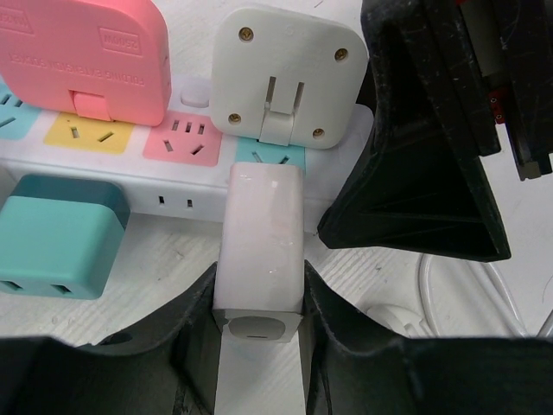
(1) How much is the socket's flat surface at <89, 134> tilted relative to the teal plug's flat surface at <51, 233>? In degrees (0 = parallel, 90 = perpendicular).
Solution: 5 deg
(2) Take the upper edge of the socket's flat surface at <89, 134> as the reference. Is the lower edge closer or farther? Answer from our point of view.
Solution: closer
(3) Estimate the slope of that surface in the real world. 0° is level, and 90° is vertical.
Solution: 14 deg
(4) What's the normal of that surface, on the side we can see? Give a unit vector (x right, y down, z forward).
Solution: [0.20, -0.42, -0.88]
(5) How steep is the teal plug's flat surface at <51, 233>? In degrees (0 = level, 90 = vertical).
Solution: 19 deg
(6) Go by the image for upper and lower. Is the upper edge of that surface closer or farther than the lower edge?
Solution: farther
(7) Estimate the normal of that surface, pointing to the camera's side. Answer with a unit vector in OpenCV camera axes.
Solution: [0.18, -0.50, -0.85]
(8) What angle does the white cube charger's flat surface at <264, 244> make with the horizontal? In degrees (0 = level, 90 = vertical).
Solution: 17 deg
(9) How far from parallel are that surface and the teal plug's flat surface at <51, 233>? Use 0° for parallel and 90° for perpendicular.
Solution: 9 deg
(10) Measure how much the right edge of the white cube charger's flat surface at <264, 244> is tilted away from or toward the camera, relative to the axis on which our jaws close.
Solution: 2 deg away
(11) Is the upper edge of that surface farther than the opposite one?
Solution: yes
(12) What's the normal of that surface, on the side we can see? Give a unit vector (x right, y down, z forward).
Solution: [0.04, -0.46, -0.88]
